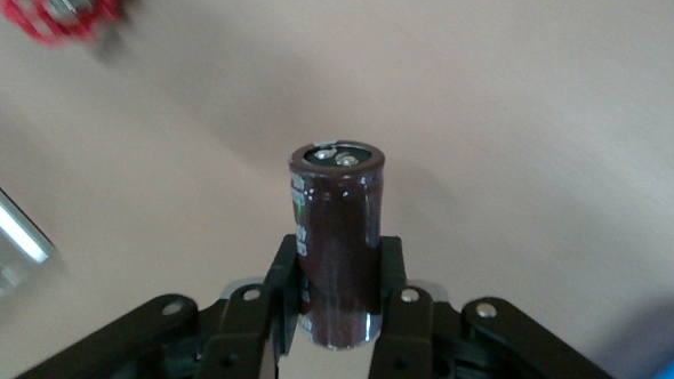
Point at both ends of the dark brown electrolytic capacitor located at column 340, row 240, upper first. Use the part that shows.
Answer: column 335, row 142 and column 345, row 348
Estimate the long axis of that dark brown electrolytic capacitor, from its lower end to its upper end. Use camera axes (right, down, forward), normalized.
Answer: (-0.05, -0.92, -0.39)
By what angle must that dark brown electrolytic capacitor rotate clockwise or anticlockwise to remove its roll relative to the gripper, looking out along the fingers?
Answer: turn it clockwise by 1 degree
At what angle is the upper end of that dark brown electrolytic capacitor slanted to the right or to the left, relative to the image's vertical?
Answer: to the left by 3 degrees
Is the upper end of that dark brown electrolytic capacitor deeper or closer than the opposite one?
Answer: closer
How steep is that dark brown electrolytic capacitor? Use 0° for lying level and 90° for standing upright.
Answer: 1 degree
